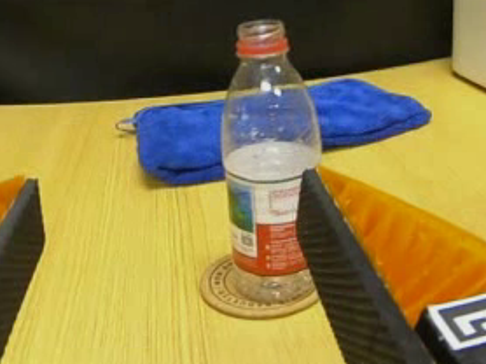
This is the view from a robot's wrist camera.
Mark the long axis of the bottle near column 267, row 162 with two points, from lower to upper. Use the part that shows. column 264, row 304 and column 264, row 20
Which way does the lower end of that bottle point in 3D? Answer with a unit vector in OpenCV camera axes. (0.02, 0.91, 0.42)
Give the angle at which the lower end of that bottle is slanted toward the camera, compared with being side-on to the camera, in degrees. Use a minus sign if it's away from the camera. -25
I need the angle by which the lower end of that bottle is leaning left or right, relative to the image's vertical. 0 degrees
